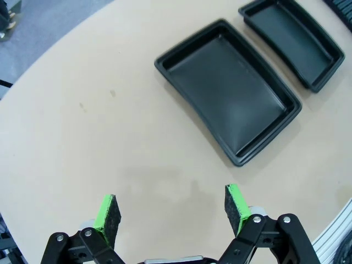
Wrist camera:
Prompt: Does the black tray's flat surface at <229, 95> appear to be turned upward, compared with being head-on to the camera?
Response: yes

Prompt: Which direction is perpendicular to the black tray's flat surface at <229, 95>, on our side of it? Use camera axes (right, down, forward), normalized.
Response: (-0.05, -0.14, -0.99)

